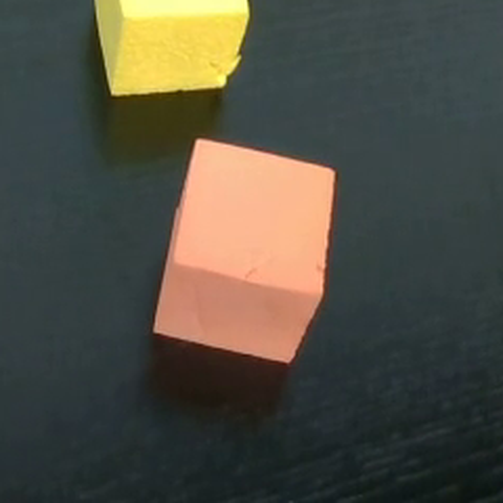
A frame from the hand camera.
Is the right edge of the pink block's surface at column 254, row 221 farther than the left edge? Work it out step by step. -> Normal (right, down, forward): x=0.22, y=-0.41, z=-0.89
Result: Yep
